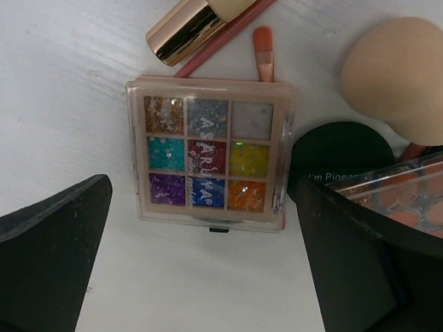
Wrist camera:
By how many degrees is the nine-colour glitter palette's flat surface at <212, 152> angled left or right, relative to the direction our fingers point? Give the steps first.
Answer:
Normal (right, down, forward): x=-0.05, y=0.48, z=-0.88
Fingers: x=-0.01, y=-0.81, z=0.58
Result: 4 degrees left
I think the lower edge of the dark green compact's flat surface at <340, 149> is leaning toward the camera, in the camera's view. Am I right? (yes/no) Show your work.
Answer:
Normal (right, down, forward): x=-0.13, y=0.30, z=-0.94
Result: No
